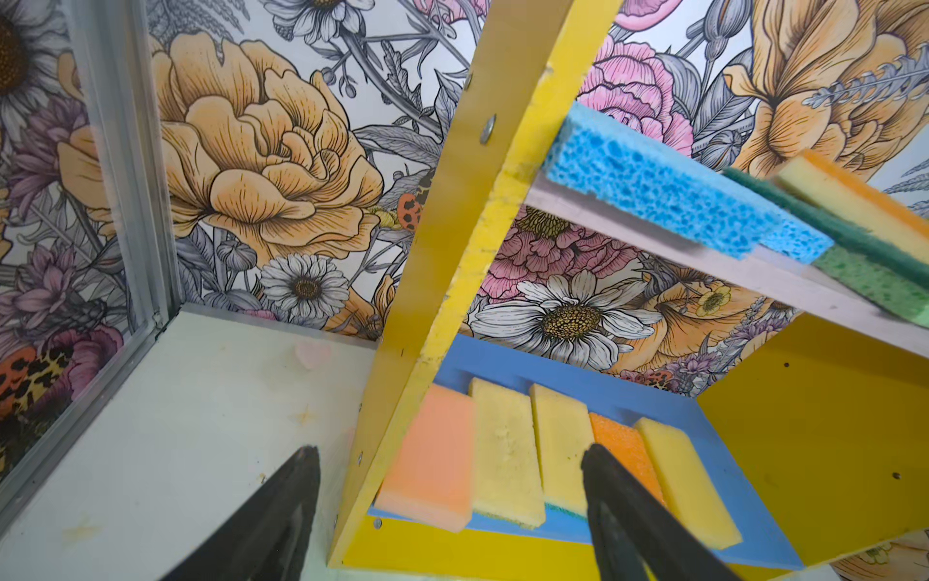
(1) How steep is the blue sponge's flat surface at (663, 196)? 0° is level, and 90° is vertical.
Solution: 88°
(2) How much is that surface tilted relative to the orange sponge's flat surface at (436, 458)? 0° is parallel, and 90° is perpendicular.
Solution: 86°
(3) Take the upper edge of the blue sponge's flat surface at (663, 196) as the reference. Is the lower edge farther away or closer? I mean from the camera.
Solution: farther away
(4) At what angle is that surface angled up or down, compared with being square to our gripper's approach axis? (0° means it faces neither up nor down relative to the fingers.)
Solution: 7° down
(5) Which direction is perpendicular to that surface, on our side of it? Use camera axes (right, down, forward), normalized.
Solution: x=0.02, y=0.58, z=-0.82
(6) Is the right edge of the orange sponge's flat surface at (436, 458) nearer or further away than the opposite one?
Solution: further away
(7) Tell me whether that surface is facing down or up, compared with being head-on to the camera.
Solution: up
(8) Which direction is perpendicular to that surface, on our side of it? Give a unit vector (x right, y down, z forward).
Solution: x=0.43, y=-0.70, z=-0.57
